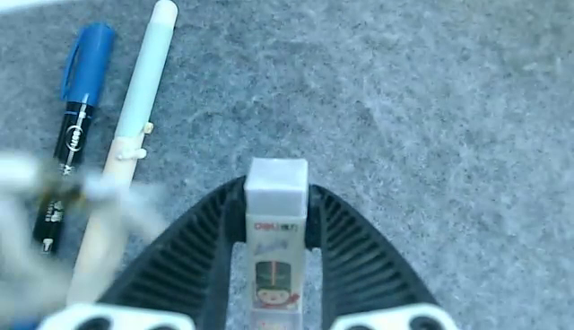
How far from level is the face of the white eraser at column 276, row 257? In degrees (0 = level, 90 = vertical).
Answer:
38 deg.
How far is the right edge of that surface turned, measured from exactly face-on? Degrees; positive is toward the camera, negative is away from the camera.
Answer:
5
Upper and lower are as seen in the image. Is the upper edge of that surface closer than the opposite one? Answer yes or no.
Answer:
Yes.
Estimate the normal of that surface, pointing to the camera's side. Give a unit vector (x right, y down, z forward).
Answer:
(-0.05, 0.49, -0.87)
